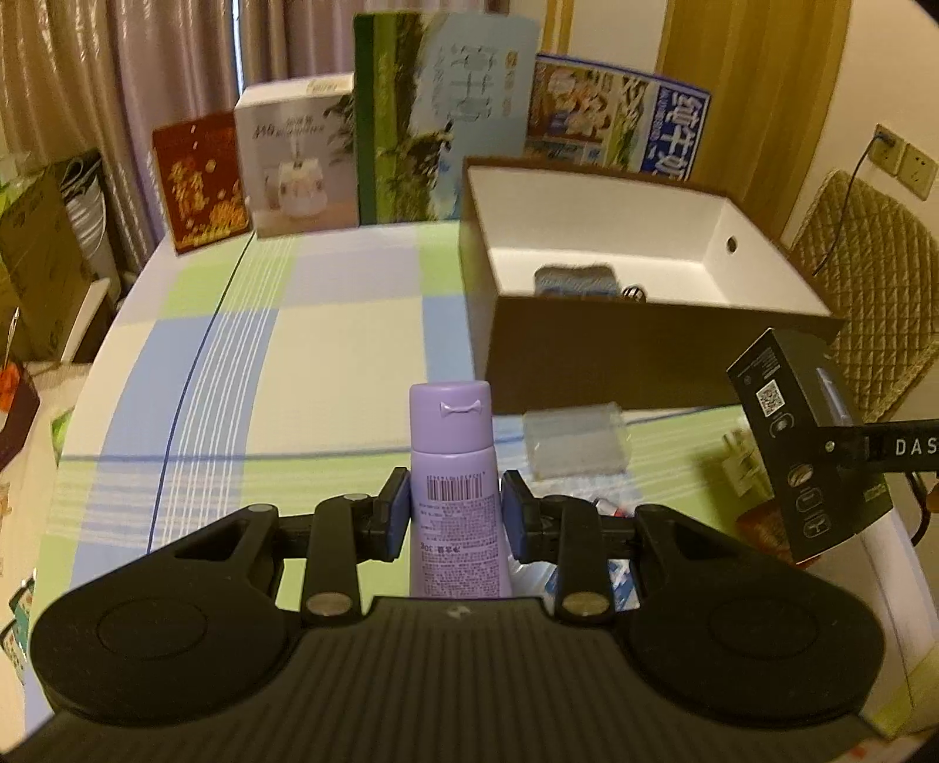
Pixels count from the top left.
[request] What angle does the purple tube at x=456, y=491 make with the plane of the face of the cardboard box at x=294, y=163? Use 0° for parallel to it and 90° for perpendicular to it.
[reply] 67 deg
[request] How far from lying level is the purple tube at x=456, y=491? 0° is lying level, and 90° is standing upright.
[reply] 22 deg
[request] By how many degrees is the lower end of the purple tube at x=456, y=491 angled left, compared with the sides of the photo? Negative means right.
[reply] -4
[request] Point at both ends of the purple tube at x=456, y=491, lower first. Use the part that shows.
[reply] x=465, y=600 and x=448, y=382
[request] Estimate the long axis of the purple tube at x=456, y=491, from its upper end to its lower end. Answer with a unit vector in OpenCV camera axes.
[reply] (0.08, 0.95, -0.31)
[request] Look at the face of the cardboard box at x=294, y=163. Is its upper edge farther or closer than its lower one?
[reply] Closer
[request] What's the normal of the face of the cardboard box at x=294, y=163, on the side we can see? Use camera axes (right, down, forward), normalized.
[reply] (0.23, 0.75, -0.62)
